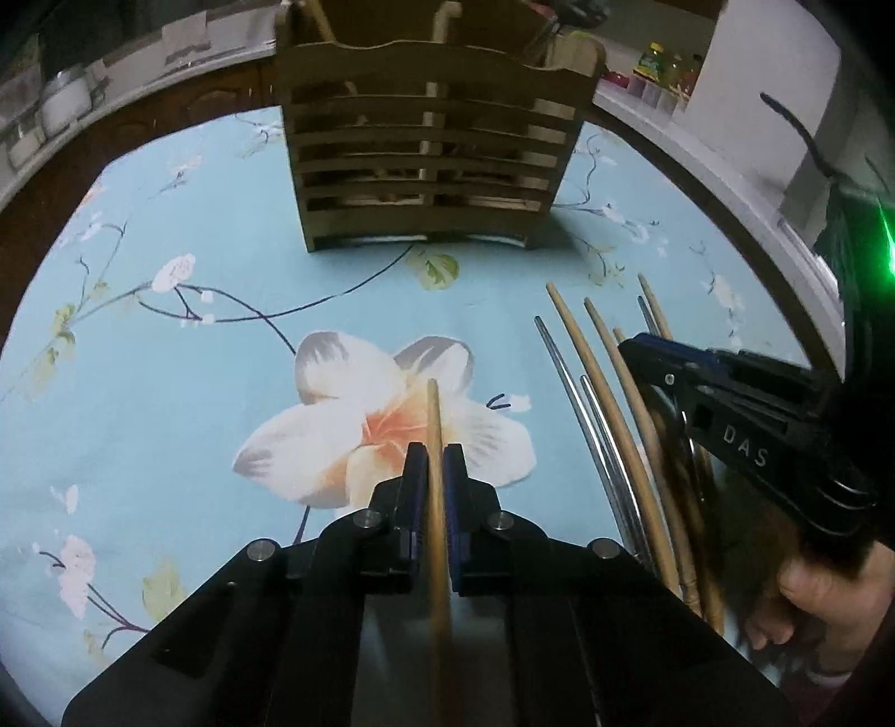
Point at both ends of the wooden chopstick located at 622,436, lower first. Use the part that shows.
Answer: 672,594 and 548,284
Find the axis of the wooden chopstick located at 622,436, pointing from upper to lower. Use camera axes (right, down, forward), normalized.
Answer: x=0.25, y=0.83, z=-0.49
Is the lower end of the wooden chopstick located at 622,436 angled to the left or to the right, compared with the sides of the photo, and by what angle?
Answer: To the right by 22 degrees
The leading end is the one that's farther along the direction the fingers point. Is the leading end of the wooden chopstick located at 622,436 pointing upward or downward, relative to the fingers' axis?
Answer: Upward
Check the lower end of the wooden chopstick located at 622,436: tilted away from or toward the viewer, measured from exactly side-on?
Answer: Toward the viewer
